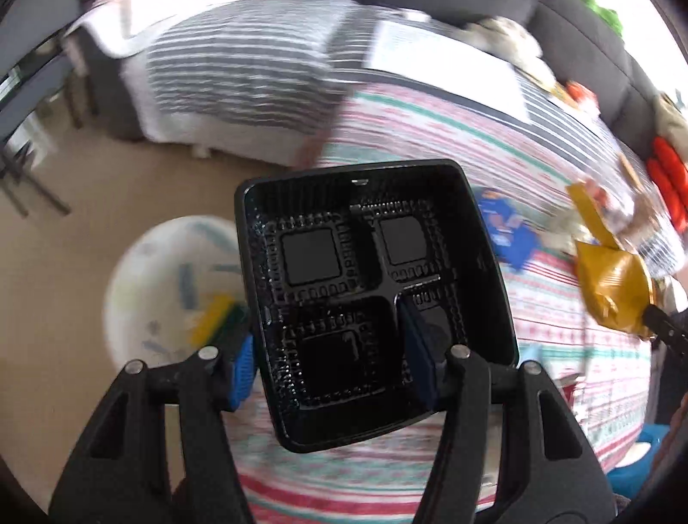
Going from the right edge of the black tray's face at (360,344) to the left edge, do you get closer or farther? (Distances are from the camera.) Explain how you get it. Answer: Normal (right, down, forward): (0.13, -0.17, -0.98)
Result: Closer
